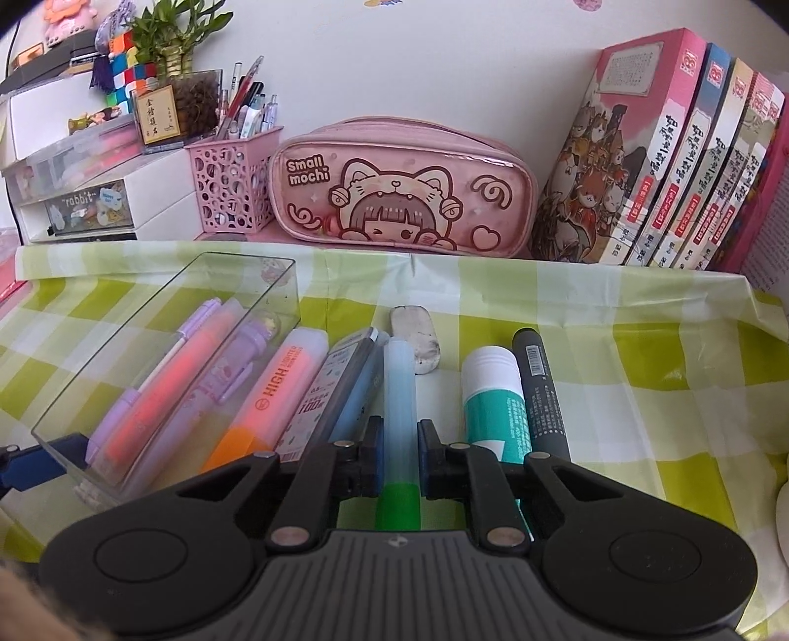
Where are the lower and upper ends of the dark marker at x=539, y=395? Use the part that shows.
x=552, y=464 and x=524, y=327

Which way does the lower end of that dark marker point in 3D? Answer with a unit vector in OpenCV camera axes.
[-0.11, 0.61, -0.78]

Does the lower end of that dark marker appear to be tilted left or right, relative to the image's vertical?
Right.

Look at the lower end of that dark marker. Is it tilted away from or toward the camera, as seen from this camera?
Toward the camera.

